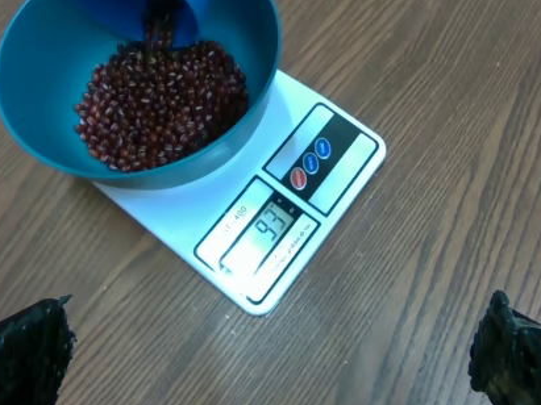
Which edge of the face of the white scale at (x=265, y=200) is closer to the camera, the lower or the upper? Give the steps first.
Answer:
Normal (right, down, forward): (0.00, -0.27, -0.96)
Result: Lower
